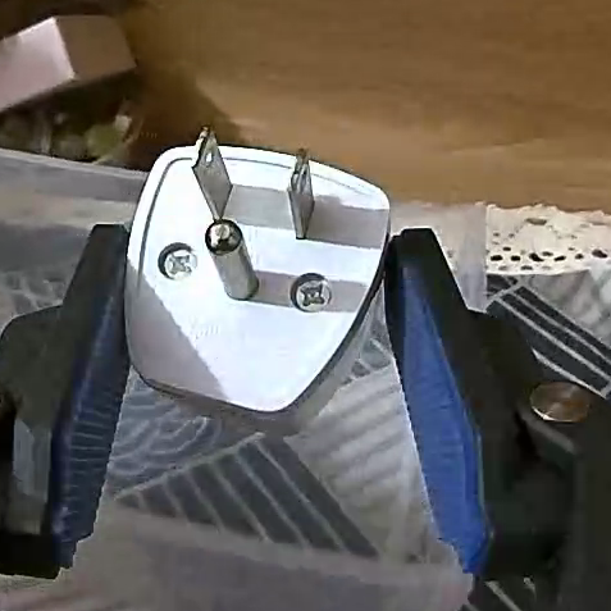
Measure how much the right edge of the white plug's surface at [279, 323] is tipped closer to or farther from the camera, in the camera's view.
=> 1° farther from the camera
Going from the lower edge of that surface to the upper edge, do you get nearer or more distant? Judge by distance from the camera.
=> More distant
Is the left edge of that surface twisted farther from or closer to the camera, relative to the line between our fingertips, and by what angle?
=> 1° farther from the camera
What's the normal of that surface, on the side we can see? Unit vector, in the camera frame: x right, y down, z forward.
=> (0.05, -0.19, -0.98)
